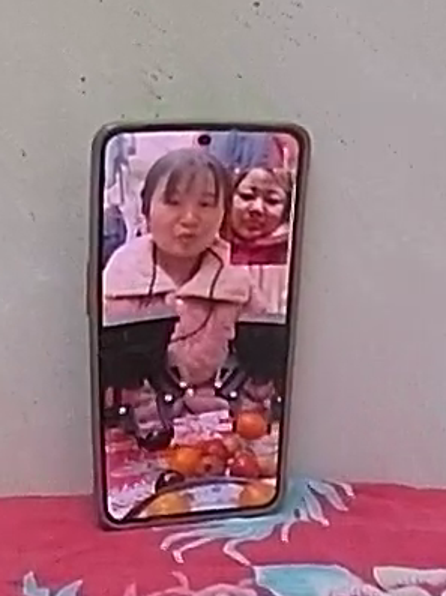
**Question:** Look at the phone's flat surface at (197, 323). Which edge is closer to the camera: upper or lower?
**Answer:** Upper

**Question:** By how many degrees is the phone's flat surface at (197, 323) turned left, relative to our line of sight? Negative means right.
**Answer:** -12

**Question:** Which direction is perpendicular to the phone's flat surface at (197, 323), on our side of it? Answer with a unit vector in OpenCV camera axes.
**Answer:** (0.24, 0.14, -0.96)

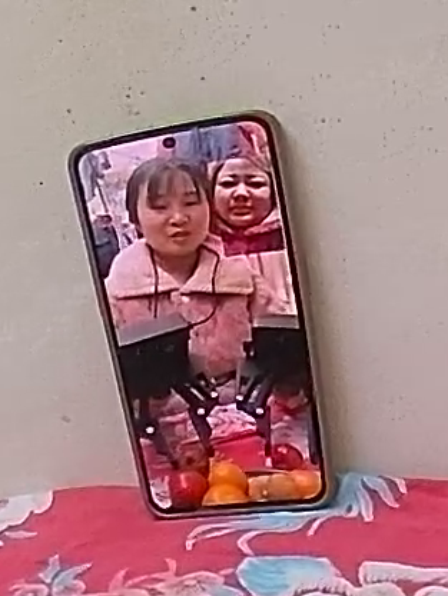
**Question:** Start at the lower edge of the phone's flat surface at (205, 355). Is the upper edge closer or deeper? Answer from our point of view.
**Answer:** Closer

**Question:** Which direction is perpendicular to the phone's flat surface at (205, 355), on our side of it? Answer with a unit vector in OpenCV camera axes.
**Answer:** (-0.21, 0.09, -0.97)

